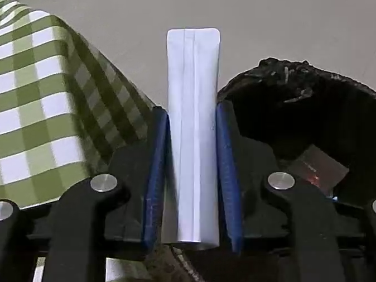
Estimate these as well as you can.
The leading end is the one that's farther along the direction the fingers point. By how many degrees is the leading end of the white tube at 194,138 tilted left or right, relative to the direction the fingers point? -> 1 deg right
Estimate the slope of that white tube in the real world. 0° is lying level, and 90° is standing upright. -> 3 deg
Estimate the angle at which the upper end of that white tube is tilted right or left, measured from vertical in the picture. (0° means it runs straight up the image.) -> 1 deg right
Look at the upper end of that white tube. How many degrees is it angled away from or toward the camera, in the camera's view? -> 26 deg away from the camera
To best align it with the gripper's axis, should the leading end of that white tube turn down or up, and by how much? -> turn it 33 deg down
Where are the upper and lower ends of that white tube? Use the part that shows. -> 195,28 and 192,247
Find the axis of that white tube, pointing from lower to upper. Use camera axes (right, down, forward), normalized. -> (0.02, -0.92, 0.39)
